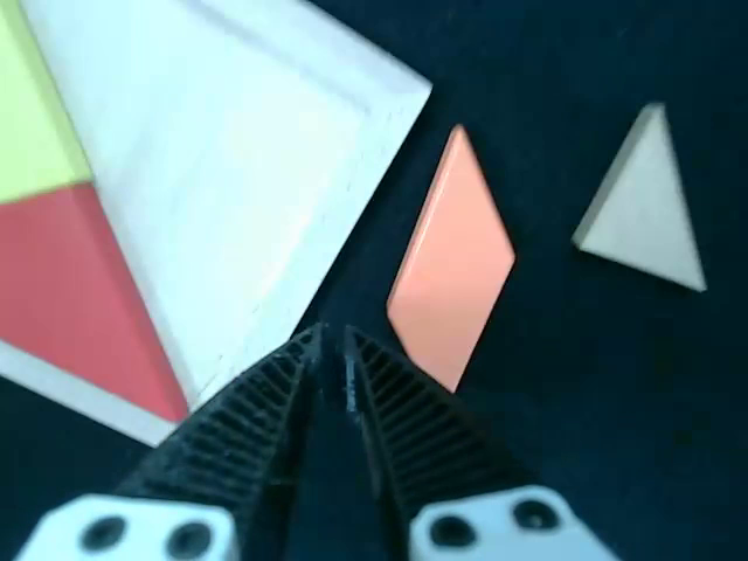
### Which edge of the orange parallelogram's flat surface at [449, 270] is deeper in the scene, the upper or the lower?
Lower

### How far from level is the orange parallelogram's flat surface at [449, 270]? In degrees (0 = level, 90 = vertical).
1 deg

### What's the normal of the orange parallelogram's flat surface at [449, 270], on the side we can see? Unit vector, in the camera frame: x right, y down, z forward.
(0.03, 0.35, -0.93)

